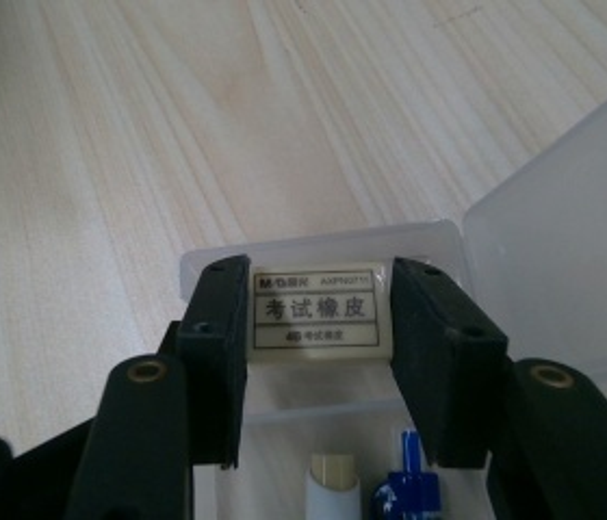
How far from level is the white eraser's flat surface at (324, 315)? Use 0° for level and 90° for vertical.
9°
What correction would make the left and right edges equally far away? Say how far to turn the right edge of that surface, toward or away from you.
turn it 2° toward me
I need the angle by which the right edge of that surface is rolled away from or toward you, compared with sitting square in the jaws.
4° toward me
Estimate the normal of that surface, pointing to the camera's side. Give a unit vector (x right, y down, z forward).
x=0.00, y=-0.19, z=-0.98
